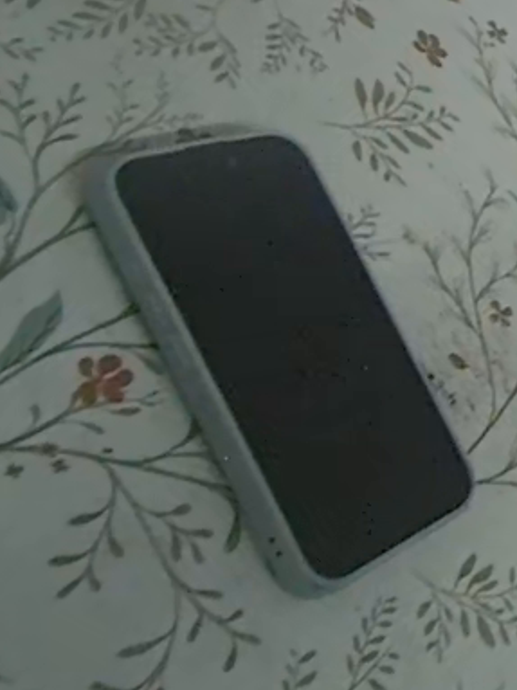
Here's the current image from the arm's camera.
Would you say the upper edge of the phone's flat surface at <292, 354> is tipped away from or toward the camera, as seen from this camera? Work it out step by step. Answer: Normal (right, down, forward): x=0.57, y=-0.39, z=-0.72
Result: away
